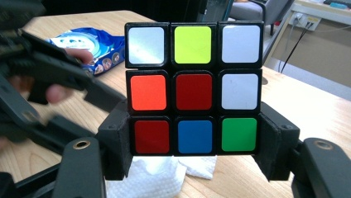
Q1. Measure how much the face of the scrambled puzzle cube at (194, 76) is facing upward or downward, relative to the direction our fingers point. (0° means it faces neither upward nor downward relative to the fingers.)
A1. 11° up

